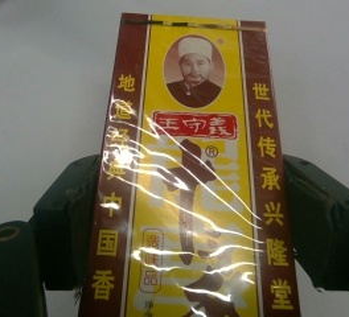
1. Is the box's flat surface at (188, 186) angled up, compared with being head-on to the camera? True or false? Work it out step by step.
Normal (right, down, forward): x=0.05, y=-0.35, z=-0.93
Result: True.
